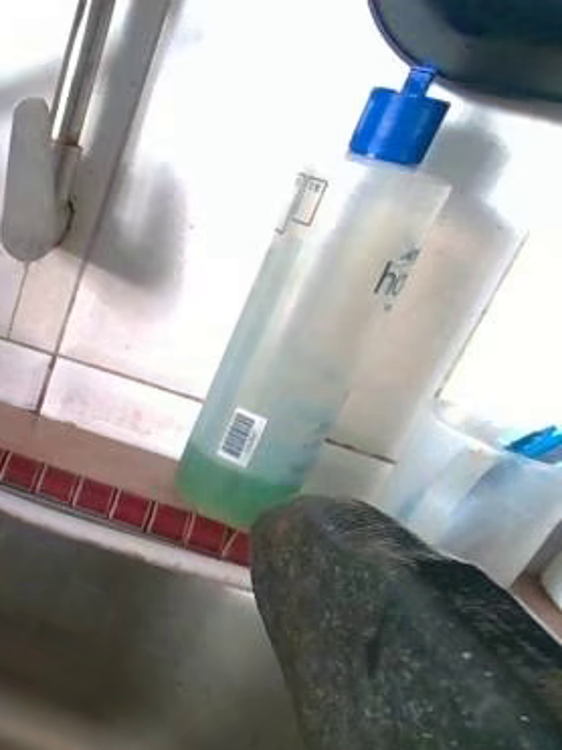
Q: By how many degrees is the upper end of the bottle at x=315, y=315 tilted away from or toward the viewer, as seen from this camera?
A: 7° toward.
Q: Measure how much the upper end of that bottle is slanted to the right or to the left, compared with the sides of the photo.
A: 25° right.
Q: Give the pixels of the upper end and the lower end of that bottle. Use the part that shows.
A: x=431, y=69 and x=218, y=520
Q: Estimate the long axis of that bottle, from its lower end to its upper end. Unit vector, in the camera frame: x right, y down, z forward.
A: [0.38, -0.91, -0.19]
